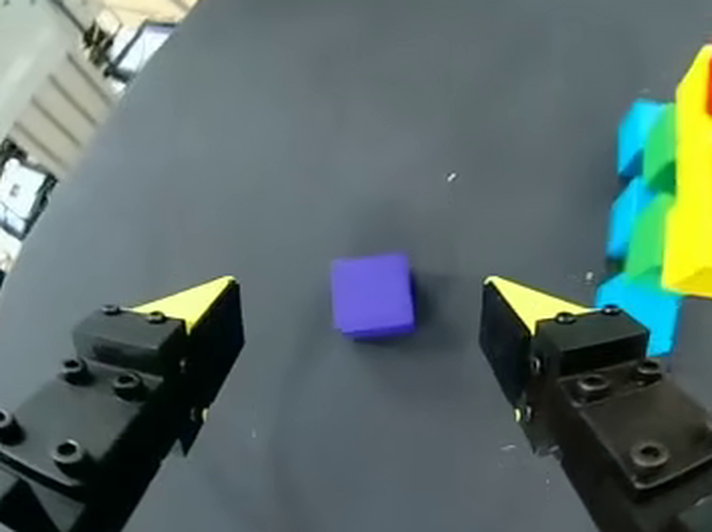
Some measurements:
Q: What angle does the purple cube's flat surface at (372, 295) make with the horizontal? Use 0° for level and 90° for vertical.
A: 1°.
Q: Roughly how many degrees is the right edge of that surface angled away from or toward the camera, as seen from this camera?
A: Toward by 9°.
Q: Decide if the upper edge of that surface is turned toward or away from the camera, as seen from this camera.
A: Away.
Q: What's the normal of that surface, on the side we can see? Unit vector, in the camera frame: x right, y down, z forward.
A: x=-0.18, y=-0.26, z=-0.95
